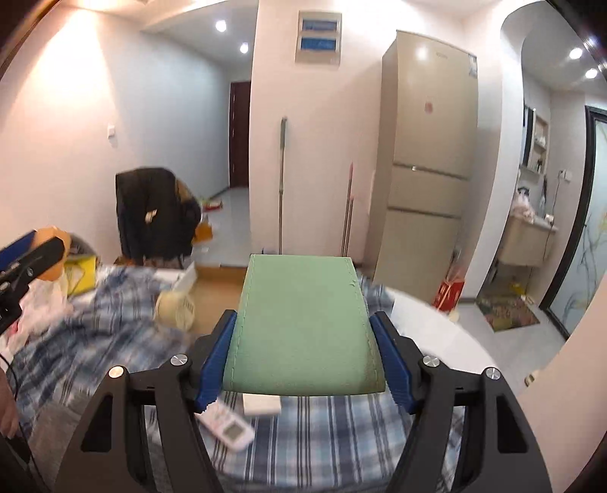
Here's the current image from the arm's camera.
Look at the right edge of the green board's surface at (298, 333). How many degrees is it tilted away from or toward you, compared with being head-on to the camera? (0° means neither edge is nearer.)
Away from me by 1 degree.
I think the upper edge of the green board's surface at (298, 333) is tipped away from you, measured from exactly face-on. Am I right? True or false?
True.
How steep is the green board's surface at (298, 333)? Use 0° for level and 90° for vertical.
10 degrees.
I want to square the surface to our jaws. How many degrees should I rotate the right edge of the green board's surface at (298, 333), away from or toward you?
Turn it toward me by 1 degree.
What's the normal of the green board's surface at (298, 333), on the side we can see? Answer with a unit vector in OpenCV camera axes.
[0.03, -0.81, -0.59]
